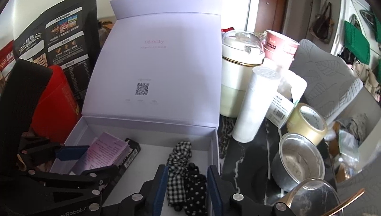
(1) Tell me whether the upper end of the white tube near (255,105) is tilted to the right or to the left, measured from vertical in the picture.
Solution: to the right
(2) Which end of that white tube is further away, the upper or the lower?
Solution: the lower end
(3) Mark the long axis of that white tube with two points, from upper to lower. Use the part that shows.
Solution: (269,68) and (239,142)
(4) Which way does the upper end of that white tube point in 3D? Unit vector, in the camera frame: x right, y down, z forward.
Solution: [0.05, -0.77, -0.64]
